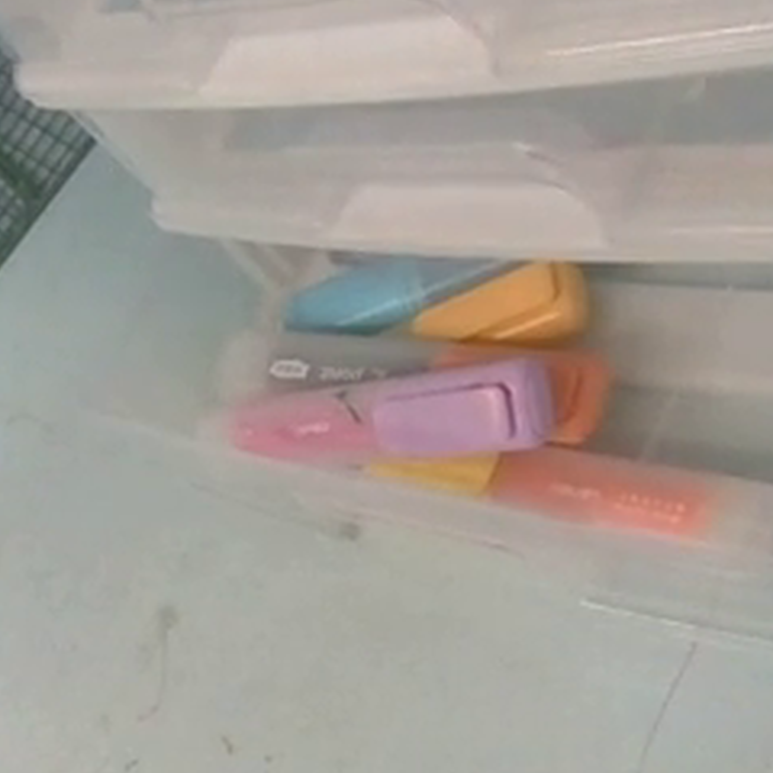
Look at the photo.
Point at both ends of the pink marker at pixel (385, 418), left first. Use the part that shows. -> (230, 431) and (552, 405)
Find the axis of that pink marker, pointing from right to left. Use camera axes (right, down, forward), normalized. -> (-0.77, 0.05, 0.63)
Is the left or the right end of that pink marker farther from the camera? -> The left end.
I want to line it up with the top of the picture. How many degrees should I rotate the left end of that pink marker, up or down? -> Turn it up by 5 deg.
